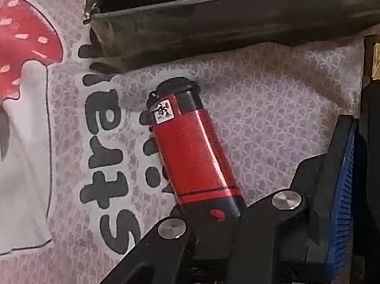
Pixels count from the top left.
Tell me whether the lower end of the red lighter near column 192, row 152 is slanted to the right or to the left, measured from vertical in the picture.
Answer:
right
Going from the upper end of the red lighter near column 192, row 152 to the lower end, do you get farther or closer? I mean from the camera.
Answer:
closer
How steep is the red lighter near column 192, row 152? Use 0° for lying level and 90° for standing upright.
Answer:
3 degrees
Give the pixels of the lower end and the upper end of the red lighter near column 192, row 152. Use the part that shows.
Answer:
column 222, row 222 and column 167, row 79
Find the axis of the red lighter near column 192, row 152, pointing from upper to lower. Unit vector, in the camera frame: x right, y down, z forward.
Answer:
x=0.32, y=0.90, z=-0.29
